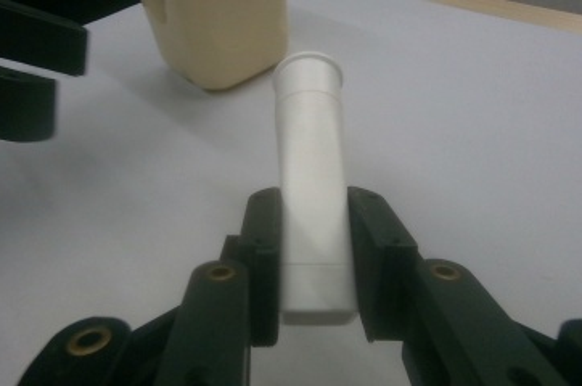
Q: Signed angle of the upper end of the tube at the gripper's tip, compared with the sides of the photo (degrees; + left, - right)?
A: 3
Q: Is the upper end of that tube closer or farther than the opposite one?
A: farther
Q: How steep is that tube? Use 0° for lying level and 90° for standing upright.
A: 15 degrees
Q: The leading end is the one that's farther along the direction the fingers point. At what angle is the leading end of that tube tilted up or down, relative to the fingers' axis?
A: 45 degrees up
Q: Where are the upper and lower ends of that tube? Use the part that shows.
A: (307,52) and (319,324)
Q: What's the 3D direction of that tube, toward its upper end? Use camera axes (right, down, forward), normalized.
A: x=-0.01, y=-0.89, z=0.45
